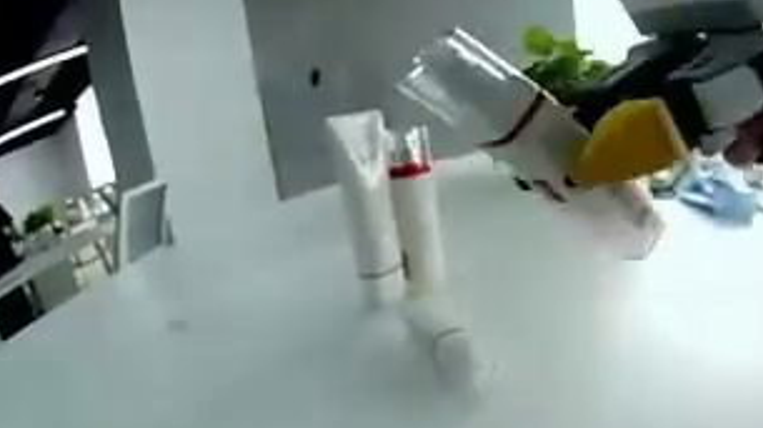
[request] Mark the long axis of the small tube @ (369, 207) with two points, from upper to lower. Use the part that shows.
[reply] (354, 114) and (385, 303)
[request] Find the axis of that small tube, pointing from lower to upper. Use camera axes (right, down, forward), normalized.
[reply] (-0.16, -0.97, -0.16)
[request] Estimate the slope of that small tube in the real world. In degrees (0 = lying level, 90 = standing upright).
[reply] 88 degrees
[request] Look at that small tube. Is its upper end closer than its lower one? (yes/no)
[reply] yes
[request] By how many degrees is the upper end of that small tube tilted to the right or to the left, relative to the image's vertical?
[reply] 10 degrees to the left
